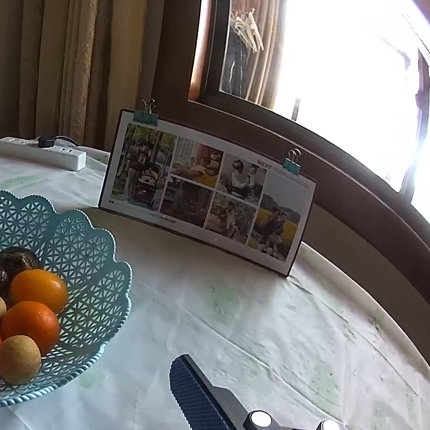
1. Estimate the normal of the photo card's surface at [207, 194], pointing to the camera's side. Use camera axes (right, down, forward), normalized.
[0.16, 0.10, -0.98]
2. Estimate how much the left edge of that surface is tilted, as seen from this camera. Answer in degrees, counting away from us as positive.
-8
